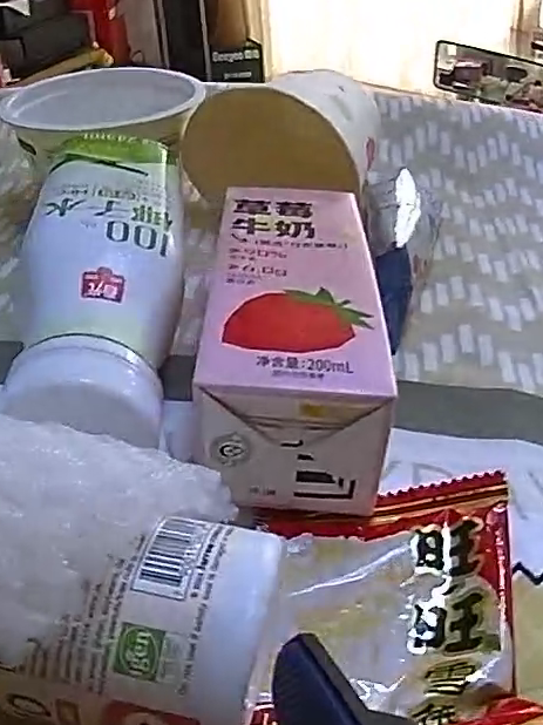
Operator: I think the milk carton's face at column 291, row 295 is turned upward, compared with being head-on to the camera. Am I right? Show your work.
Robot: Normal (right, down, forward): x=0.04, y=-0.82, z=-0.57
Result: Yep.
